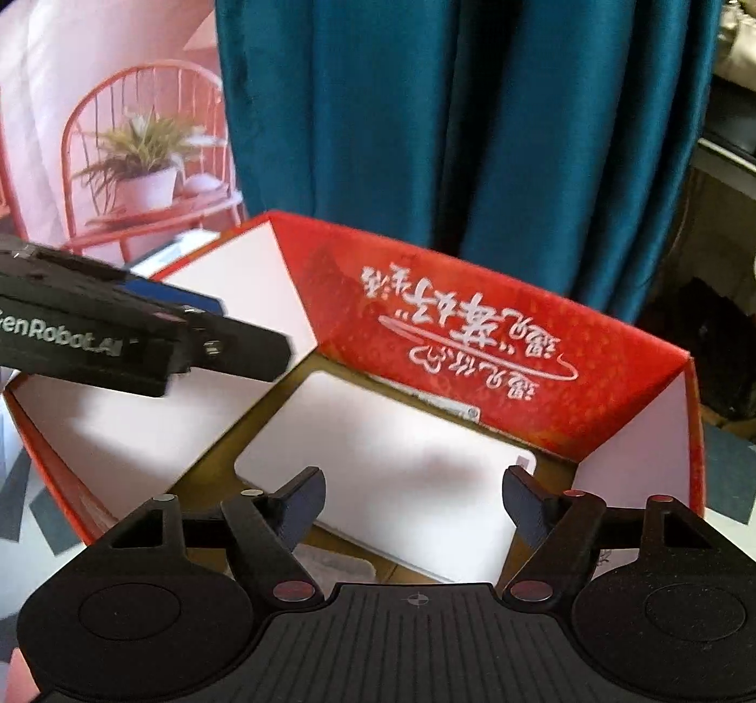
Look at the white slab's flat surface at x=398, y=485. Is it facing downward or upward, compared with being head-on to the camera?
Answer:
up
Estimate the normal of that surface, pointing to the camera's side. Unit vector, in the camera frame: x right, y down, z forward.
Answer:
[-0.01, -0.72, -0.70]
